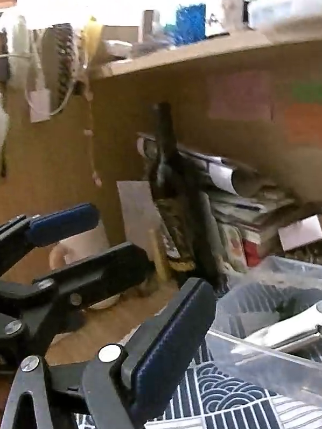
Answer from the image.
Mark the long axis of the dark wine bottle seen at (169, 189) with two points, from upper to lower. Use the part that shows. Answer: (161, 102) and (186, 275)
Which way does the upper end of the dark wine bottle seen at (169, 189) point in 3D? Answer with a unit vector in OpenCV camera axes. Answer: x=-0.17, y=-0.98, z=-0.13
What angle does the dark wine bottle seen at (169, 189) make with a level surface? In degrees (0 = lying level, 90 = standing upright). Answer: 77°
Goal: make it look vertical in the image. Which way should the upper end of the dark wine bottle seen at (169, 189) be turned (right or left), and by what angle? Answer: turn it 8° right
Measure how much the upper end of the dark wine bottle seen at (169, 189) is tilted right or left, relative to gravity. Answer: 3° right
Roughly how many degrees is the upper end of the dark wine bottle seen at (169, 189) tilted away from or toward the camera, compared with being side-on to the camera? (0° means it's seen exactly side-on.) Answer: 4° toward the camera
